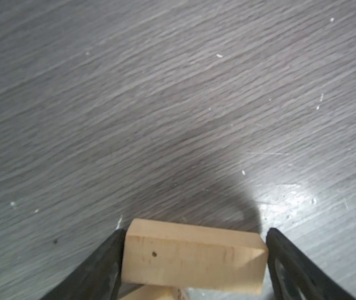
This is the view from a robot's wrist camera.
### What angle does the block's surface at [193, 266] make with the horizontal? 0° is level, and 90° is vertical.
5 deg

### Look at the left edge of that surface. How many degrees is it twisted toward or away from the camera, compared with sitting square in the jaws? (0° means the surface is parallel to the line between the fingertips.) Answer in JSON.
{"direction": "toward", "degrees": 1}

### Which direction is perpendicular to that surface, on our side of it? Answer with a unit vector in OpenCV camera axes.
x=-0.06, y=0.04, z=-1.00

